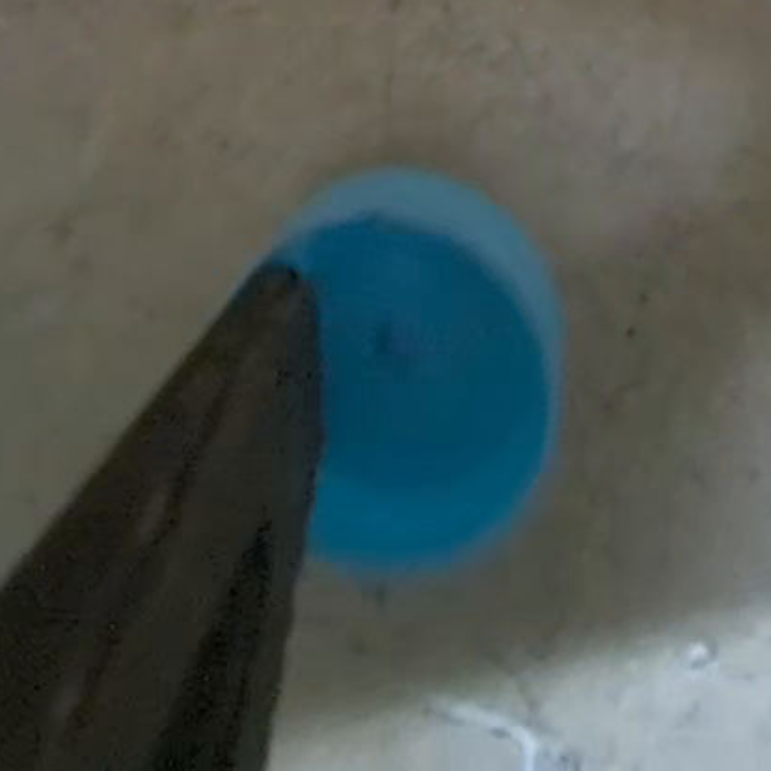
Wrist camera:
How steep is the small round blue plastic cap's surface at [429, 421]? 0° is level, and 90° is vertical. 9 deg.
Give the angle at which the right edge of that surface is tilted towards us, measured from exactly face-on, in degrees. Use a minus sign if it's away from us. 0
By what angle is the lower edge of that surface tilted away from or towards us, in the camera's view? Away from us by 19 deg.
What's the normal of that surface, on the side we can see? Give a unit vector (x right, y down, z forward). [-0.04, 0.30, -0.95]
